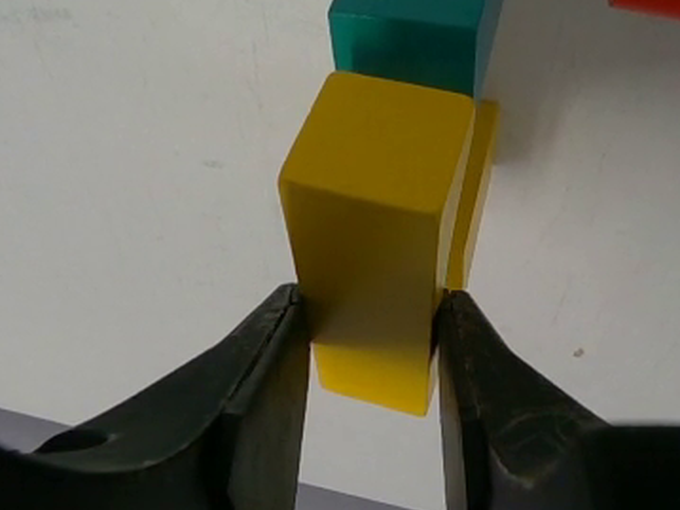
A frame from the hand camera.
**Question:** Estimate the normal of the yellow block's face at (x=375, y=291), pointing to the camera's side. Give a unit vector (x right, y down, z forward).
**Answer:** [-0.32, 0.80, -0.52]

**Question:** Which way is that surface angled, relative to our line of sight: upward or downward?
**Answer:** down

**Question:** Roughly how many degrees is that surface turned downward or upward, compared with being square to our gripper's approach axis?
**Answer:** down by 2 degrees

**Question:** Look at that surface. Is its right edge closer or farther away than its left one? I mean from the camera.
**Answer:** closer

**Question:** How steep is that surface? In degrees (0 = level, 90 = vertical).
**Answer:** 3 degrees

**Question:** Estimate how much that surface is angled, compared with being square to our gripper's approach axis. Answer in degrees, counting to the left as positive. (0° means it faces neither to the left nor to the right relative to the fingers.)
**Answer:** 15

